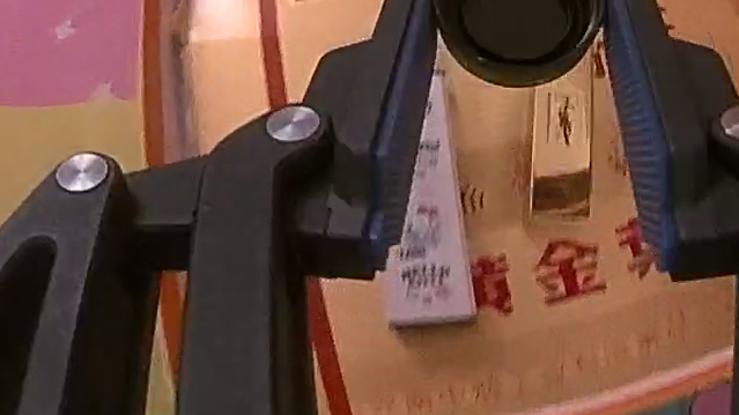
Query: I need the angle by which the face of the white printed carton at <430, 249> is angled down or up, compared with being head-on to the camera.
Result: up by 4°
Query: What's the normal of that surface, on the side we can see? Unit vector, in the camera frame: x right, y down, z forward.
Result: x=-0.07, y=-0.13, z=-0.99
